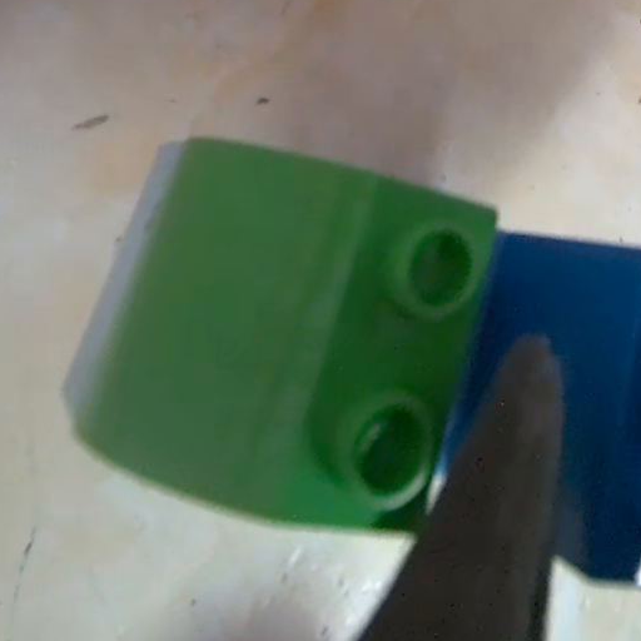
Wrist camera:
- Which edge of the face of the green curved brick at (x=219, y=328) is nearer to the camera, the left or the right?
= Right.
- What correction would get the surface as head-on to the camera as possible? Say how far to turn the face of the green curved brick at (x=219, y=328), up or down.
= Turn it 3 degrees down.
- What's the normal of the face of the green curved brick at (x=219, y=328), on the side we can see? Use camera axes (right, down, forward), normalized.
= [-0.60, -0.03, -0.80]
